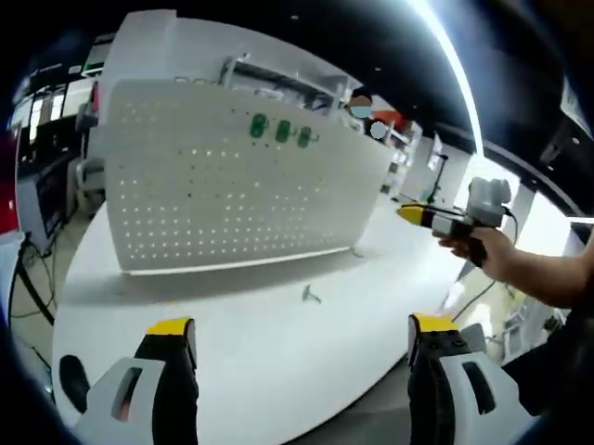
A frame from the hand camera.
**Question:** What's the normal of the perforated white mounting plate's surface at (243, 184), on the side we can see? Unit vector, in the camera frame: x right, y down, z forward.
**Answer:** [0.51, 0.49, -0.70]

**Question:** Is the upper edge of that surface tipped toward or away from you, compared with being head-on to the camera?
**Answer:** Toward me

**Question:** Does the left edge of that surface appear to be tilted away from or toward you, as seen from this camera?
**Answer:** Toward me

